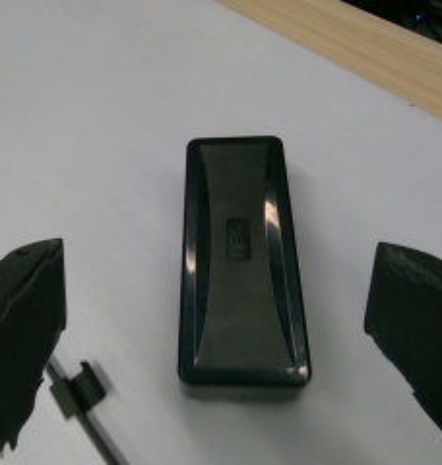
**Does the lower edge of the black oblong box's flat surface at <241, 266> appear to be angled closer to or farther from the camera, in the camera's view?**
closer to the camera

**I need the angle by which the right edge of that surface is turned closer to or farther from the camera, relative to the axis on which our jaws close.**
7 degrees closer to the camera

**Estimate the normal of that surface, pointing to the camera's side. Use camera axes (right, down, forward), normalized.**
x=-0.02, y=-0.51, z=-0.86

